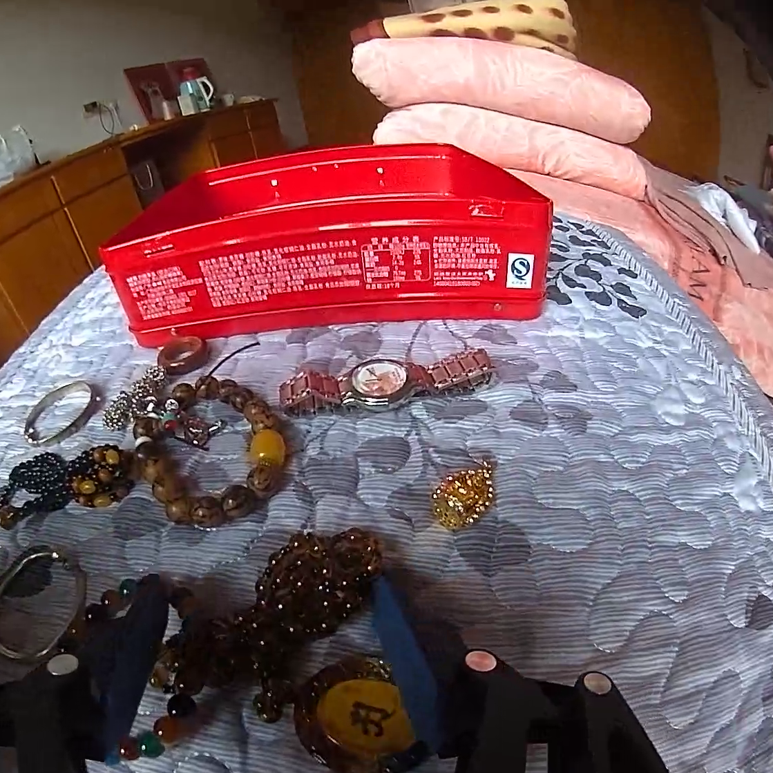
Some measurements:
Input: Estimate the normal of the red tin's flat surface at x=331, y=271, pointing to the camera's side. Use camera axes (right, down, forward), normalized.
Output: [0.07, 0.63, -0.78]
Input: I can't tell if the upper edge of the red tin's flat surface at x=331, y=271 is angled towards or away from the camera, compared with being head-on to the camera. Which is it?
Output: Towards the camera.
